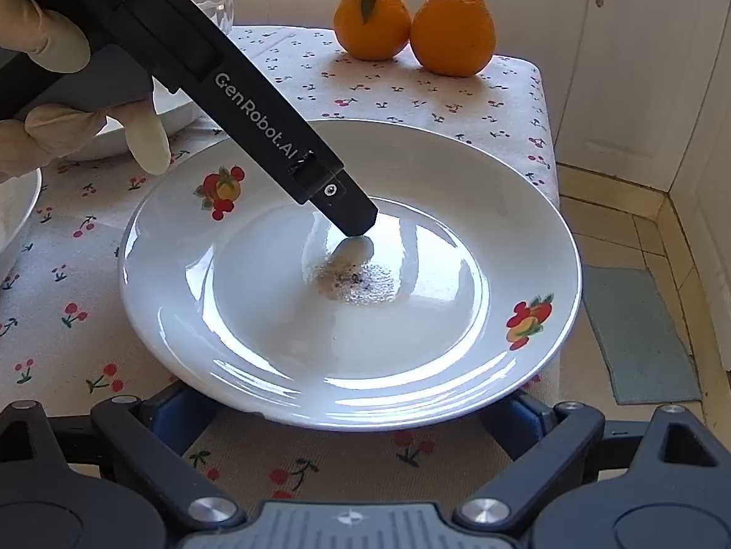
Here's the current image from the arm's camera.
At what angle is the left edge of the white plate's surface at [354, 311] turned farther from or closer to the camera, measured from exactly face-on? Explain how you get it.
Normal (right, down, forward): [0.10, -0.63, -0.77]
Result: 6° closer to the camera

